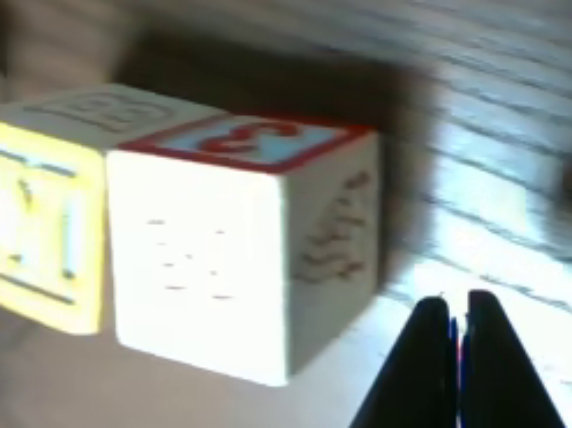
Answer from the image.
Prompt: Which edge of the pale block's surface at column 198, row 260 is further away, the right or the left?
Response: The left edge

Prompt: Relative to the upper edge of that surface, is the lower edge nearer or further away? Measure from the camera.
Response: Further away

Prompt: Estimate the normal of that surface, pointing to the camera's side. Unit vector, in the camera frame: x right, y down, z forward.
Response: [-0.50, 0.29, -0.82]

